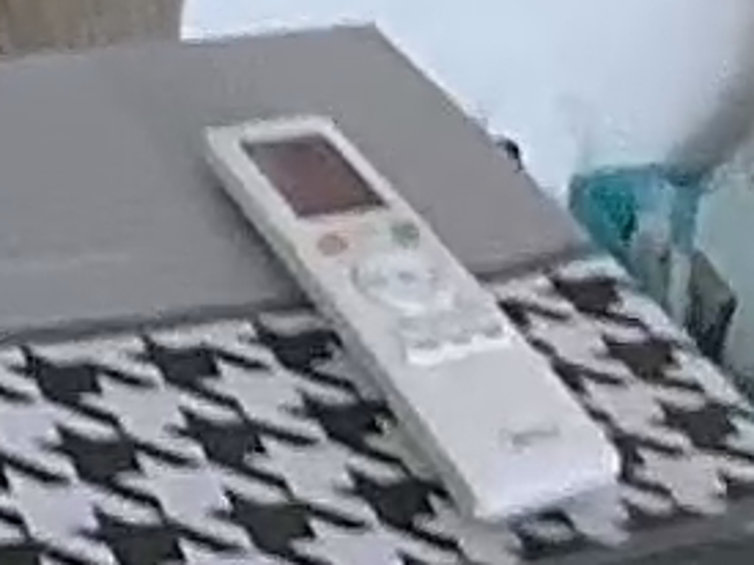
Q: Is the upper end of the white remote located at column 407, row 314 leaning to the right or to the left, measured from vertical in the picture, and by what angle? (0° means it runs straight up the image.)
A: to the left by 39 deg
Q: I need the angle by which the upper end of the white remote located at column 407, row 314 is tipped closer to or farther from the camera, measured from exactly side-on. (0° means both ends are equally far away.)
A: farther from the camera by 43 deg
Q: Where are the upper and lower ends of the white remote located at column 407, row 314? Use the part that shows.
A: column 233, row 108 and column 571, row 524
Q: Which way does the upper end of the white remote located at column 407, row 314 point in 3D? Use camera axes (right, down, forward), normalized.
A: [-0.48, -0.55, 0.68]
